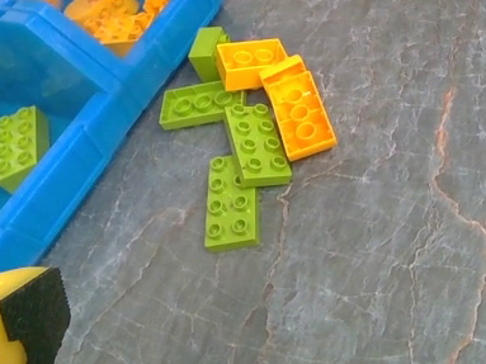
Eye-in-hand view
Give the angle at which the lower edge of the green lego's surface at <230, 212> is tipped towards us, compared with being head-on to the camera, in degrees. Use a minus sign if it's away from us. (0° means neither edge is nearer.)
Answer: 29
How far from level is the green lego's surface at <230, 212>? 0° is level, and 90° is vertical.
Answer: 1 degree
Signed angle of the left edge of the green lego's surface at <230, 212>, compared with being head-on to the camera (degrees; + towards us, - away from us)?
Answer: -22
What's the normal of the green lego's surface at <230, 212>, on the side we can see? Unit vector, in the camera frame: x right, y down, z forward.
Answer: (-0.31, -0.50, -0.81)
